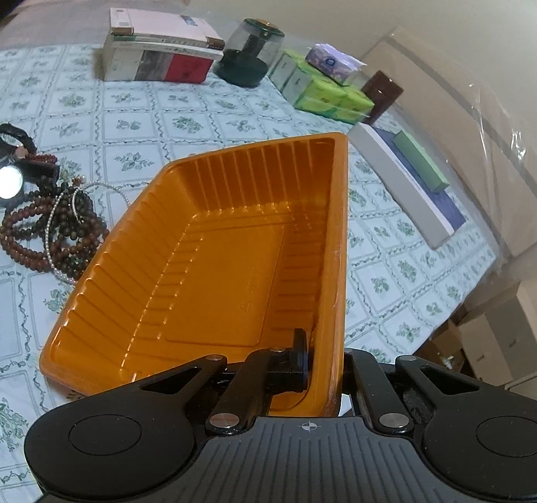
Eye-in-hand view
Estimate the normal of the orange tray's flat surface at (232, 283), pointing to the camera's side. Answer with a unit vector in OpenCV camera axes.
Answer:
x=-0.27, y=-0.70, z=-0.66
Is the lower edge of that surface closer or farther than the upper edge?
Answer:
closer
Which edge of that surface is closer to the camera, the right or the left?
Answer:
the right edge
